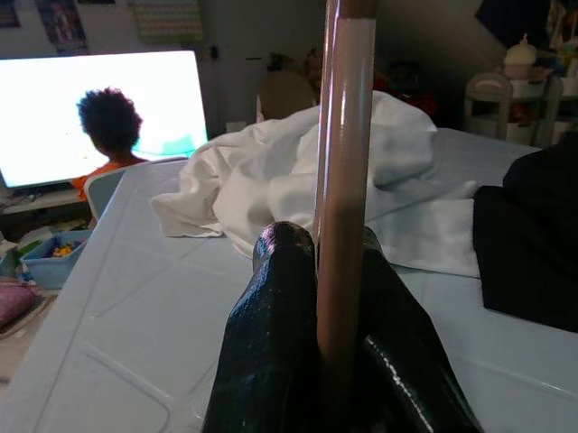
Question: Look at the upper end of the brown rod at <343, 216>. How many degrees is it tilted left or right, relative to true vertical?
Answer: 3° right

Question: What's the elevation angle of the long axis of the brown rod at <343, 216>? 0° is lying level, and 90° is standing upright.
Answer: 66°

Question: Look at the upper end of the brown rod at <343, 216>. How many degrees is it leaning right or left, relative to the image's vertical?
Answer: 3° right

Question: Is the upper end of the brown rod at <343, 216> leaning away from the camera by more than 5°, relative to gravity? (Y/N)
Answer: Y

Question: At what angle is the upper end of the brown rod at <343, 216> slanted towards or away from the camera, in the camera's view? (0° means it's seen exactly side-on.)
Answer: 1° away from the camera

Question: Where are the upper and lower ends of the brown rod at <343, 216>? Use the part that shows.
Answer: <356, 0> and <330, 432>

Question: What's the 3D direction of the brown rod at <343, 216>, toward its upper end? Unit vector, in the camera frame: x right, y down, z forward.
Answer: [0.06, -1.00, 0.01]

